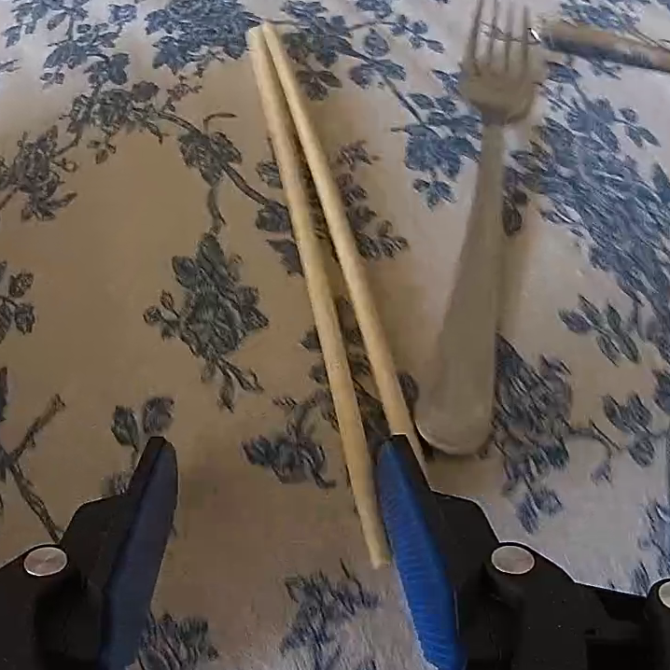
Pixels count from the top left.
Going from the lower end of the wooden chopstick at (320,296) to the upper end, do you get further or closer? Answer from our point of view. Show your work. Ends: upper (253,27); lower (380,567)
Axis, lower to upper (right, down, forward): (-0.21, -0.88, 0.42)
Result: Further
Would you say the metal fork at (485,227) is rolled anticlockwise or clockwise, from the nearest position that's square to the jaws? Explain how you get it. Ends: upper (505,0); lower (443,452)
Axis, lower to upper (right, down, forward): (0.27, -0.85, 0.45)
Fingers: (-0.11, -0.31, 0.95)
Result: Clockwise
